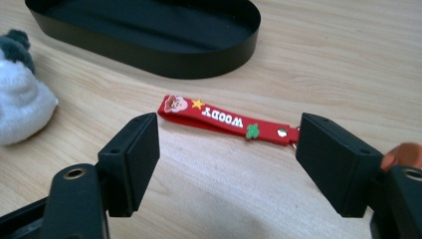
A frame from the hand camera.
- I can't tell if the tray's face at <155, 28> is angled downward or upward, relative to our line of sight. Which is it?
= upward
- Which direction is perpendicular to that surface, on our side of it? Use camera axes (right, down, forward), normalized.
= [0.02, -0.64, -0.77]
